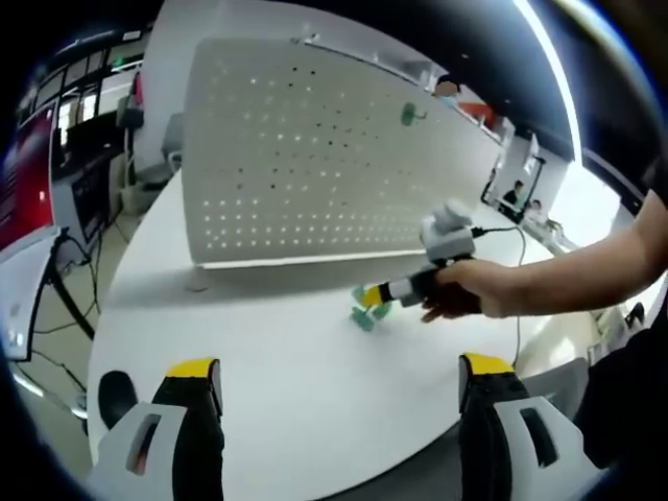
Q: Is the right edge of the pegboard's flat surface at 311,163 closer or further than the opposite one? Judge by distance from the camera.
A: further
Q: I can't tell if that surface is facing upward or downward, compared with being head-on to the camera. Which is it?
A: downward
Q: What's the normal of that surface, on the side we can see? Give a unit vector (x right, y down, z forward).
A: (0.38, 0.59, -0.71)
